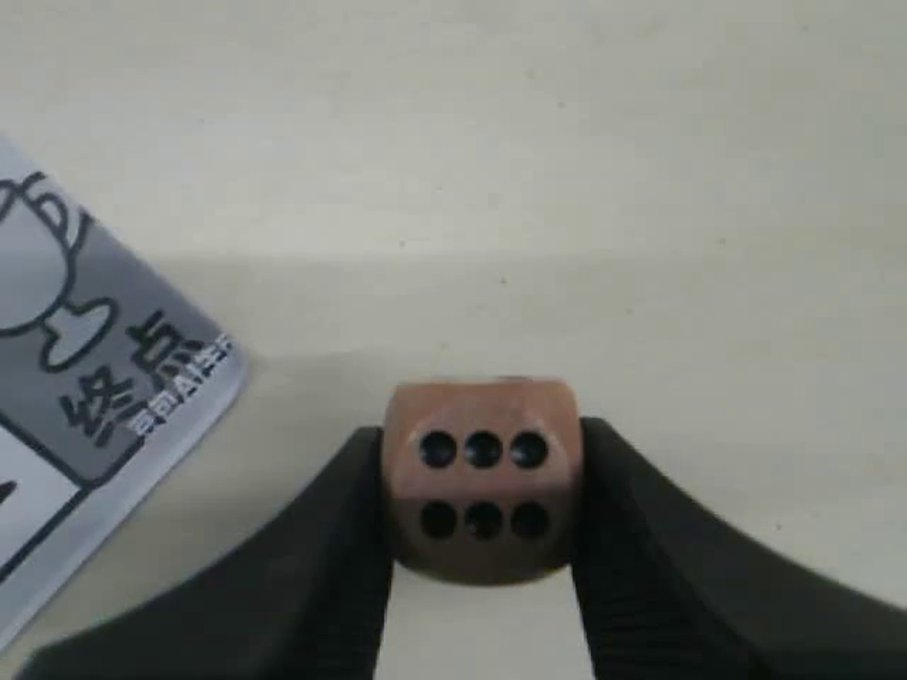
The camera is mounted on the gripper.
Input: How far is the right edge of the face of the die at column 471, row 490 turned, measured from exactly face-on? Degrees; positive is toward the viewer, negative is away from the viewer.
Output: -5
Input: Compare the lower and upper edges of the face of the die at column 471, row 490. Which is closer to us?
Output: Upper
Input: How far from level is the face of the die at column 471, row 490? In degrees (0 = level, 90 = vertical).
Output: 16°
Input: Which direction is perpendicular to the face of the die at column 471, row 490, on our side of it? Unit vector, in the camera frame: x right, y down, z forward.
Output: [0.05, 0.16, -0.99]
